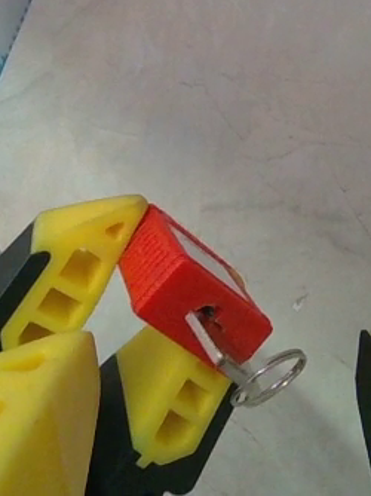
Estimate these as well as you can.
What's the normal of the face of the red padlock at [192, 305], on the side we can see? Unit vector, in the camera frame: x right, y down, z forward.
x=0.25, y=0.42, z=-0.87
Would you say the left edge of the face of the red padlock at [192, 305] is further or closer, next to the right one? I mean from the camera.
Closer
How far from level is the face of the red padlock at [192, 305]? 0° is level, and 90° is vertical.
72°
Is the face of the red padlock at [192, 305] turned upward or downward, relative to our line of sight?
Down
